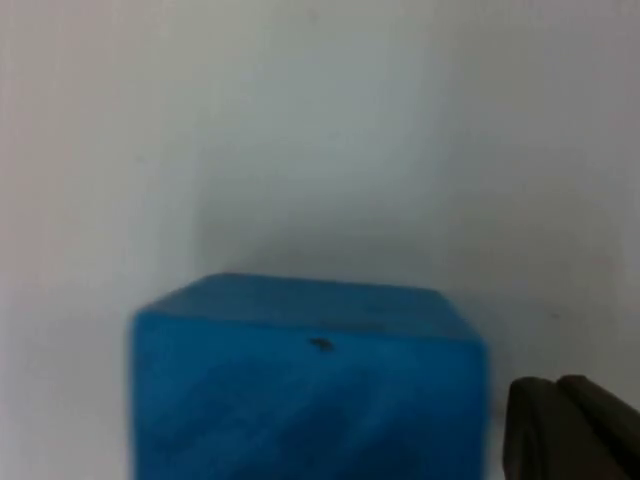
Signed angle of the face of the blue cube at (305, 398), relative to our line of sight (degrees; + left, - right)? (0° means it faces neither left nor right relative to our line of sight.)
6
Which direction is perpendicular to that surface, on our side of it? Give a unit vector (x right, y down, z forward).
[-0.07, 0.03, -1.00]
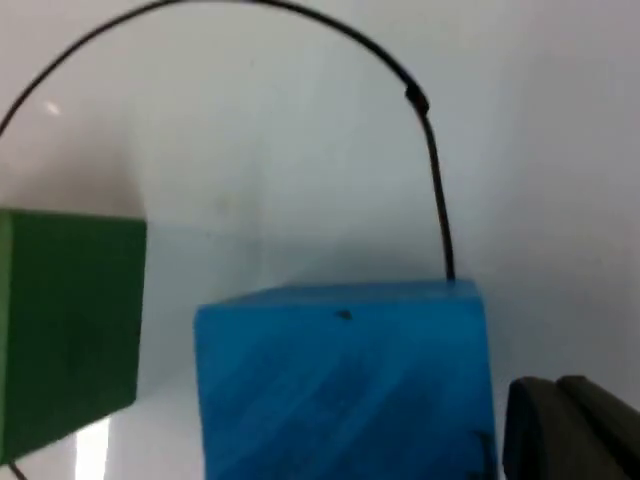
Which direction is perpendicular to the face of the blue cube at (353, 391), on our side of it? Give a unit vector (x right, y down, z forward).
[-0.17, -0.06, -0.98]
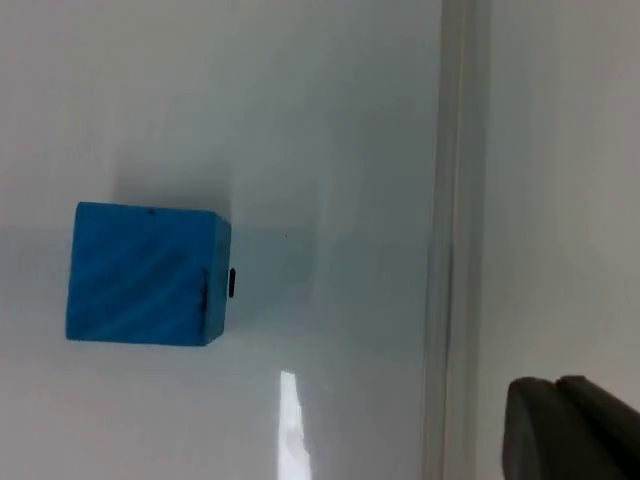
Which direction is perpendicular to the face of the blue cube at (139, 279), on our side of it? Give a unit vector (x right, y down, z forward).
[0.02, -0.09, -1.00]
